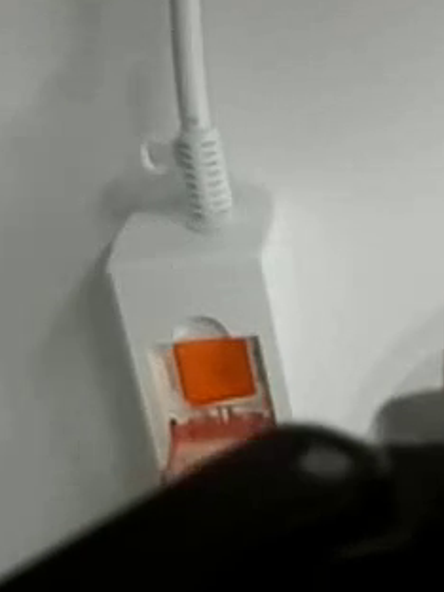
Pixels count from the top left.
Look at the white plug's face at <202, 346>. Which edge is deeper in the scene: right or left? left
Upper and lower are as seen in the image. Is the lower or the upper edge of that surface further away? lower
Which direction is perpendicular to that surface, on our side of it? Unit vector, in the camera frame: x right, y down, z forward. (-0.21, 0.49, -0.85)
